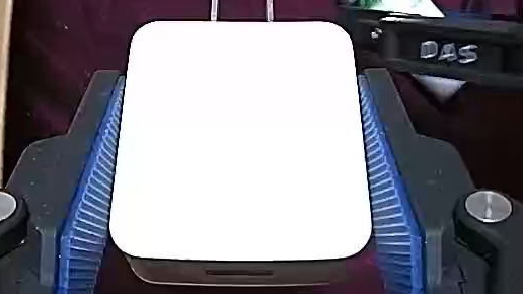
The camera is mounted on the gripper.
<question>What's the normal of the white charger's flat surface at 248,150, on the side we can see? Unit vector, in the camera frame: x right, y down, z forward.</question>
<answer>x=0.00, y=-0.46, z=-0.89</answer>
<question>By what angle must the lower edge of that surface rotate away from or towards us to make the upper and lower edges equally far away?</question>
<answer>turn it 27° away from us</answer>
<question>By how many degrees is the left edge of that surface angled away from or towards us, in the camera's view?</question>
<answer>1° away</answer>
